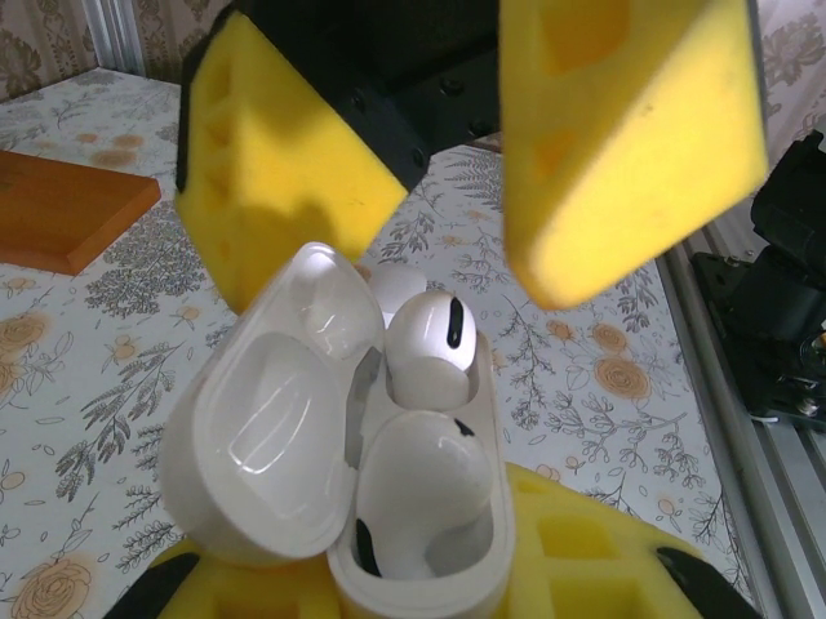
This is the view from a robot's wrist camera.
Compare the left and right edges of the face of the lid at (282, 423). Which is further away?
Right

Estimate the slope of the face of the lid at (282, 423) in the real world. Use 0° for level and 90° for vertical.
42°

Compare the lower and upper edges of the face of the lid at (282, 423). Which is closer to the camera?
Lower

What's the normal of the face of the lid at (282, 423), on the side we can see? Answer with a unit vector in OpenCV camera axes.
(0.75, -0.57, -0.34)

